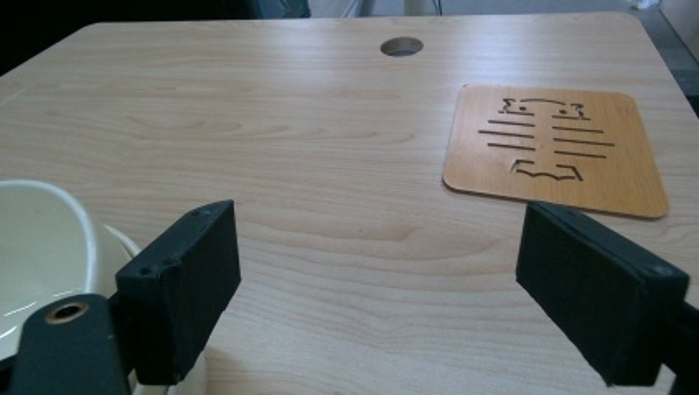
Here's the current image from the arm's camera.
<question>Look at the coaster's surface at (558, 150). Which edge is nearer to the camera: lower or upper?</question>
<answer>Lower</answer>
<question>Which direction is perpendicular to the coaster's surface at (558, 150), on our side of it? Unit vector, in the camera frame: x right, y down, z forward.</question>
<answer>(-0.12, -0.66, -0.74)</answer>
